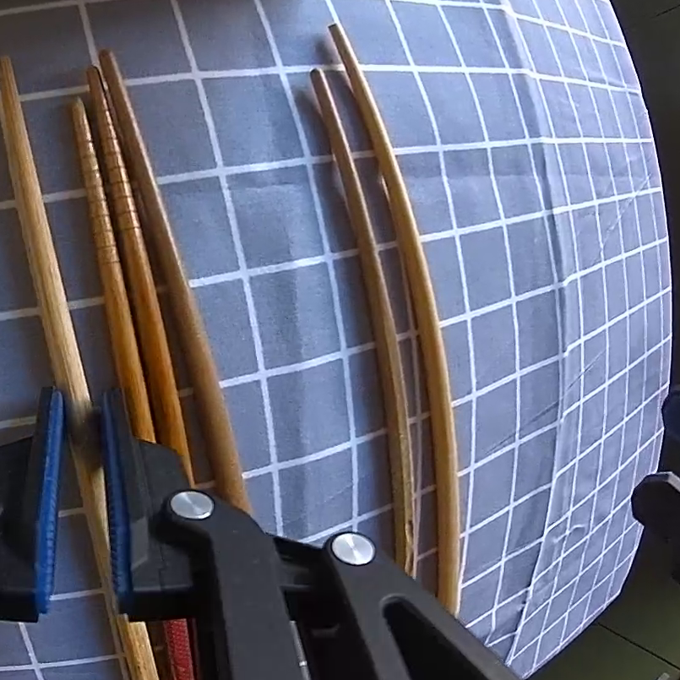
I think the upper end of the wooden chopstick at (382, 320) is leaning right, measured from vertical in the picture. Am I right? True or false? false
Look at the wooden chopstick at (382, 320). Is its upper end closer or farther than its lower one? closer
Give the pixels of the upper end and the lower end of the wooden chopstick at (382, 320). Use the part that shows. (312, 70) and (404, 577)
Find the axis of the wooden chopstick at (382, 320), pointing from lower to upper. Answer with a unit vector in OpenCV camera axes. (-0.20, -0.95, -0.22)
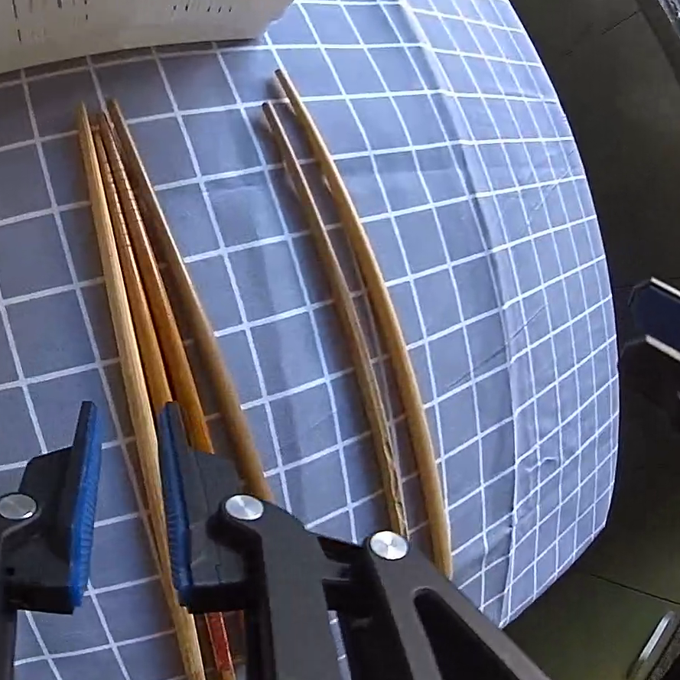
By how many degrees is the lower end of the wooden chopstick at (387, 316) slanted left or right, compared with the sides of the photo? right by 18°
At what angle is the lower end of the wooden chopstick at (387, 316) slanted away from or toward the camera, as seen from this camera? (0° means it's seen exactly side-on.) away by 14°
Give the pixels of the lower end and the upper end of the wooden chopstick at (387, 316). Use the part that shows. (443, 577) and (277, 70)
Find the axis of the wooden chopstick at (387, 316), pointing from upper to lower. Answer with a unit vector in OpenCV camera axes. (0.33, 0.92, 0.18)
